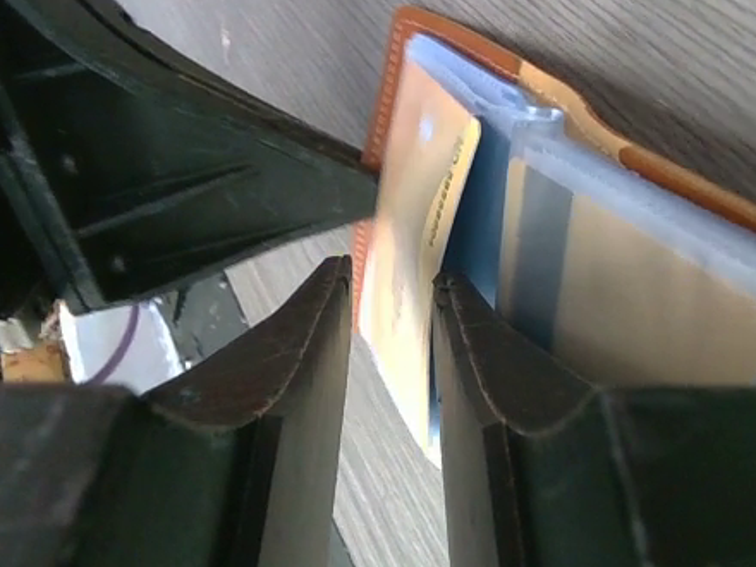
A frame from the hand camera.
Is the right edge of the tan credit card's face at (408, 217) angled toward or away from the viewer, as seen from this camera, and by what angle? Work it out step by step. Normal (right, down, forward): [-0.95, 0.02, -0.32]
Result: 69 degrees toward
